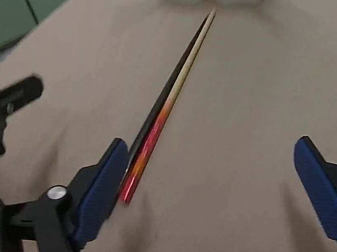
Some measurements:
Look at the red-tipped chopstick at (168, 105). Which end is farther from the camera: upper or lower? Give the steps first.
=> Ends: upper (215, 9); lower (123, 202)
Axis, lower to upper (right, down, forward): x=0.35, y=-0.78, z=0.51
Result: Upper.
